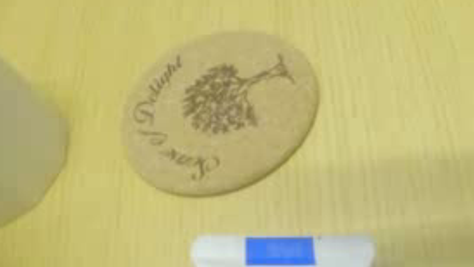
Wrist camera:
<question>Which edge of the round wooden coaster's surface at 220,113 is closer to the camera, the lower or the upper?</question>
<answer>The lower edge.</answer>
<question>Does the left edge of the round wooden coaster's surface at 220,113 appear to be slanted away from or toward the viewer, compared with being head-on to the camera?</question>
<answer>Away from the viewer.</answer>
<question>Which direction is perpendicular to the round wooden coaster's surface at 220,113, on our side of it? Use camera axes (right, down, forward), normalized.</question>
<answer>[-0.30, -0.49, -0.82]</answer>
